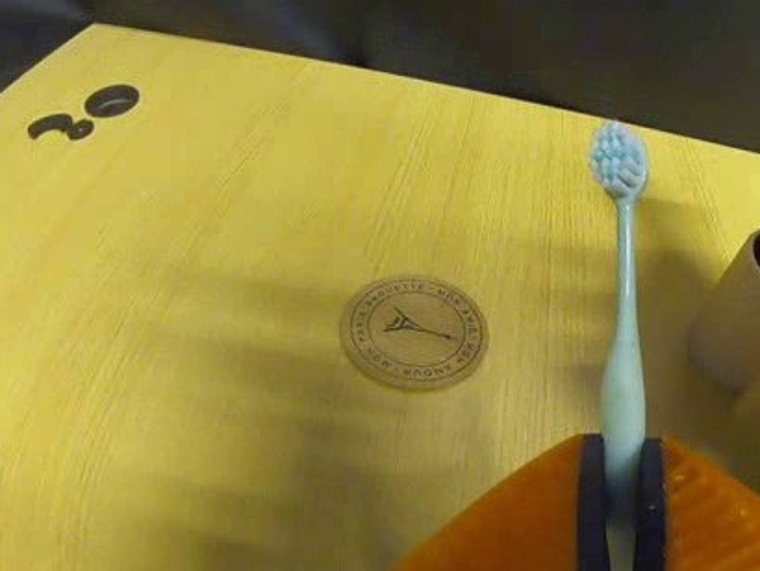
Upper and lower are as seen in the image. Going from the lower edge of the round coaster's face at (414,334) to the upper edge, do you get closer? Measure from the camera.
no

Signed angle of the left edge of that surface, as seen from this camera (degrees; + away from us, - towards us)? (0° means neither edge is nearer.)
-4

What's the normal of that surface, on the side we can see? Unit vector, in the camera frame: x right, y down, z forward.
(0.03, -0.62, -0.78)

